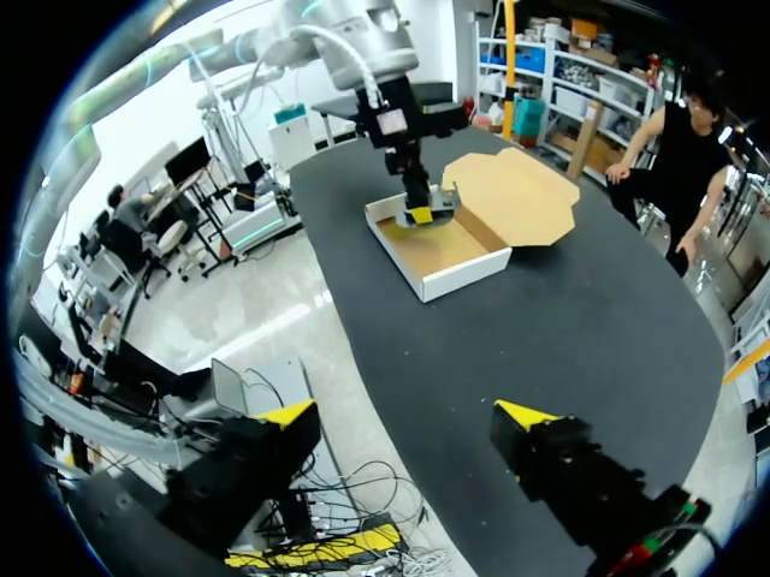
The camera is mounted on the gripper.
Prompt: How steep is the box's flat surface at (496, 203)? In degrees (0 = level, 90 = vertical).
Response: 19°.

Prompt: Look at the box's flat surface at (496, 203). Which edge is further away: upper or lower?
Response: Upper.

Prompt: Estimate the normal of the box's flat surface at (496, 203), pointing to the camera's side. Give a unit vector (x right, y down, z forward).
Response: [-0.42, -0.44, -0.79]

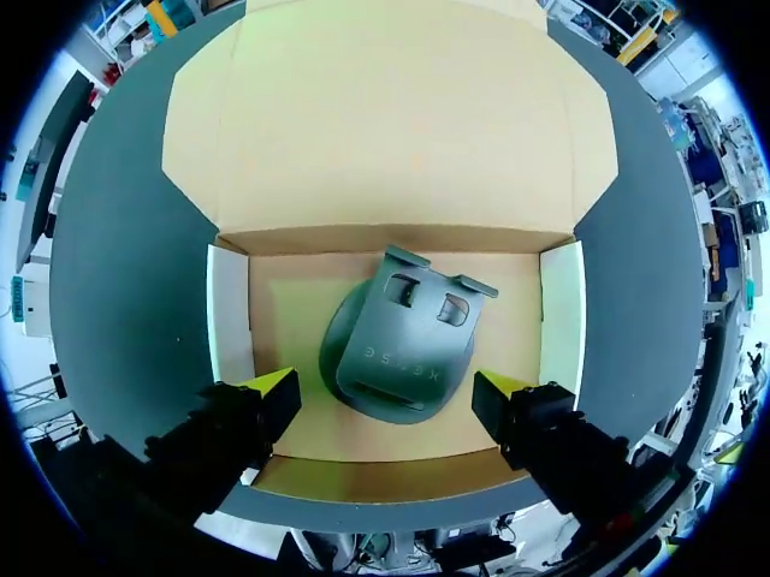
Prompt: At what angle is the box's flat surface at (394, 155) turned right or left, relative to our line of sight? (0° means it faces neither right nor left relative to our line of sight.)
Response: 5° right.

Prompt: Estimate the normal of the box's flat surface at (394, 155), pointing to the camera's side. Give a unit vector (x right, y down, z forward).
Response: [0.04, 0.29, -0.96]

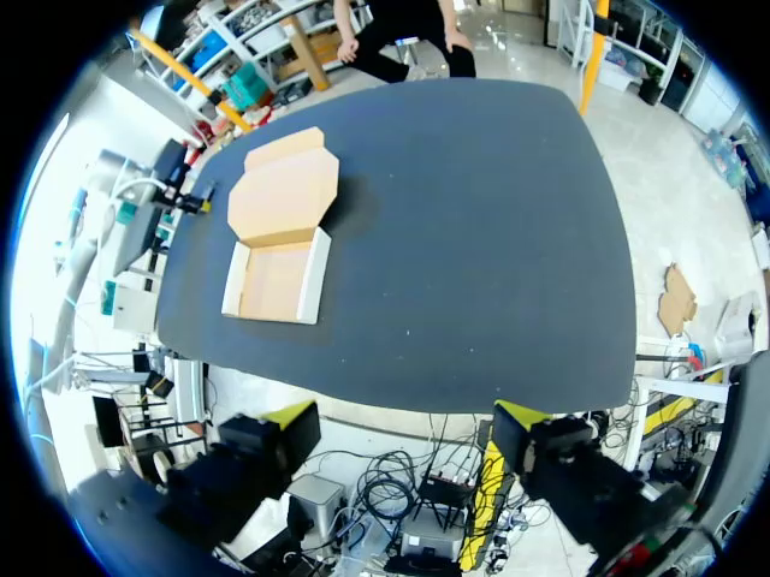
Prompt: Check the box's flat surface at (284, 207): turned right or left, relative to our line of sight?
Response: Left.

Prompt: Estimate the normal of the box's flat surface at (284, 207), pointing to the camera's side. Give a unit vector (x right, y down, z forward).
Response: [-0.30, 0.10, -0.95]

